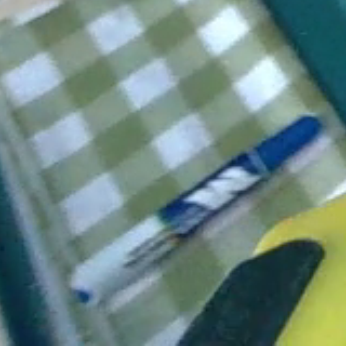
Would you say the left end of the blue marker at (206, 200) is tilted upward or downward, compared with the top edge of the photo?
down

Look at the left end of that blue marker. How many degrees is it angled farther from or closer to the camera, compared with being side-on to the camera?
2 degrees farther

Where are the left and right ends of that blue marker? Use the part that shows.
(77, 297) and (317, 117)

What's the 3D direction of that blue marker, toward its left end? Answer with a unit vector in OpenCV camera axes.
x=-0.82, y=0.57, z=0.05

